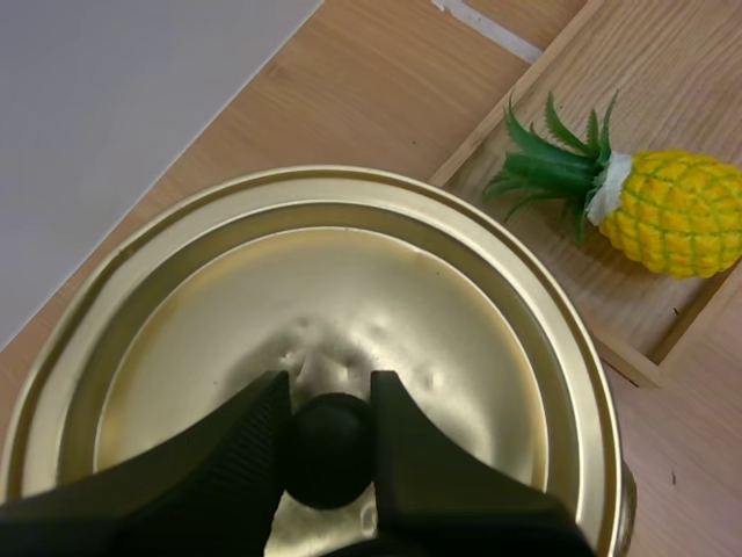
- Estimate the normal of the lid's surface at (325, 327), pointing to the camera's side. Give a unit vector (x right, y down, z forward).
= (0.01, -0.14, -0.99)
